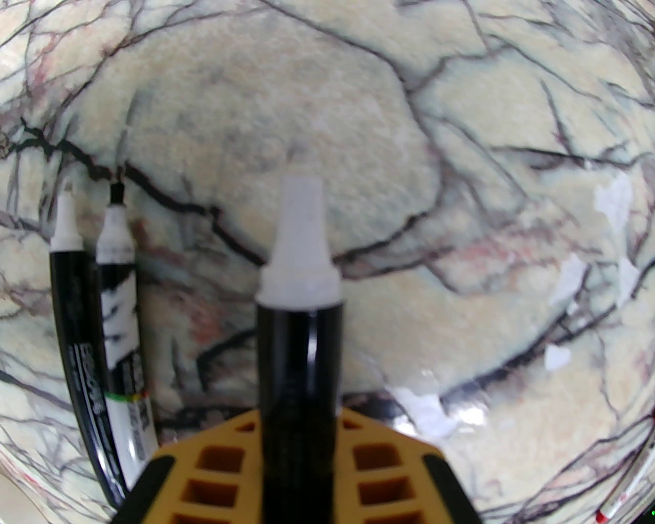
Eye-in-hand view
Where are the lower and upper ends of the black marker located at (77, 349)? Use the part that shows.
(123, 506) and (70, 181)
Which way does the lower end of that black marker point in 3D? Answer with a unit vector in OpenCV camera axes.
(0.08, 1.00, -0.01)
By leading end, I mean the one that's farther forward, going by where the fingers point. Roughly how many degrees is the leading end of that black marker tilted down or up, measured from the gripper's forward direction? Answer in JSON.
{"direction": "up", "degrees": 60}
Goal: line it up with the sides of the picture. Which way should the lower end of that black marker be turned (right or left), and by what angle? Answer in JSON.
{"turn": "left", "degrees": 9}
